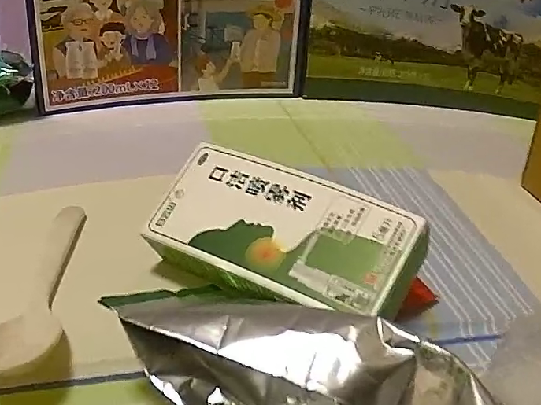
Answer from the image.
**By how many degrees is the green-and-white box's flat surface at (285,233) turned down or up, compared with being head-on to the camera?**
Up by 30°

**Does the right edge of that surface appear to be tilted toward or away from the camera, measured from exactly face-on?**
Toward the camera

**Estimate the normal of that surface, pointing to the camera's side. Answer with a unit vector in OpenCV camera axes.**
(-0.24, -0.53, -0.81)

